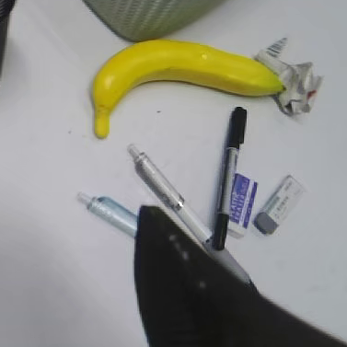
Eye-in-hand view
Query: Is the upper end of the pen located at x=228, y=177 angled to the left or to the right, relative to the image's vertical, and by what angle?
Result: to the right by 9°
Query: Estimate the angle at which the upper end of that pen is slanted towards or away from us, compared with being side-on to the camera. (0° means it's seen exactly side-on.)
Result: away from us by 33°
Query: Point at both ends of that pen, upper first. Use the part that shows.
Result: x=239, y=107 and x=216, y=250
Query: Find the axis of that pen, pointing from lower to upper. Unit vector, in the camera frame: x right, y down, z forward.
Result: x=0.21, y=-0.83, z=0.52
